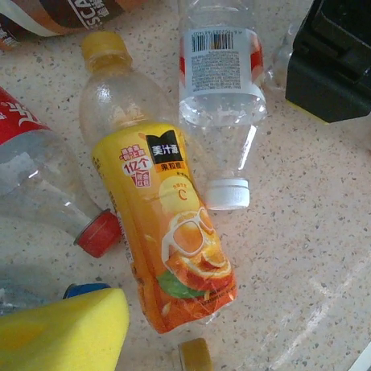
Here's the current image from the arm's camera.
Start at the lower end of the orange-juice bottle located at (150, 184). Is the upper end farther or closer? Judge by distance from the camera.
farther
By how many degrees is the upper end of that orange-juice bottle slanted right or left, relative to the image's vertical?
left by 20°
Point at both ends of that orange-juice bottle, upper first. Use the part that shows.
(97, 32) and (199, 319)
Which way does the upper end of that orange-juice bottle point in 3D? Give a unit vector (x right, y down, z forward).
x=-0.33, y=-0.91, z=0.23
